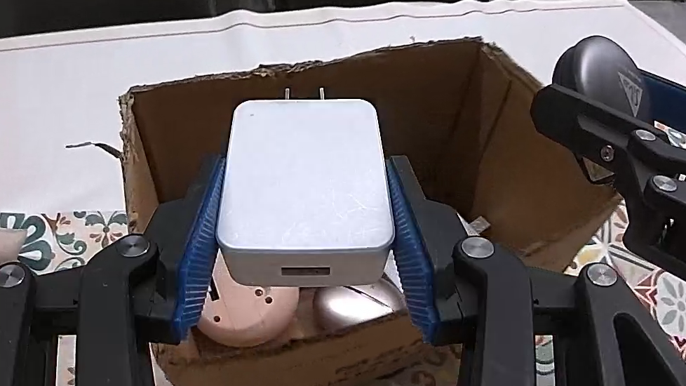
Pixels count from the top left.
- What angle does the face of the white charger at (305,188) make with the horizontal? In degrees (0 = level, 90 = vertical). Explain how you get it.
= Normal (right, down, forward): (0.07, -0.49, -0.87)
Up: (0.11, -0.59, -0.80)
Result: 8 degrees
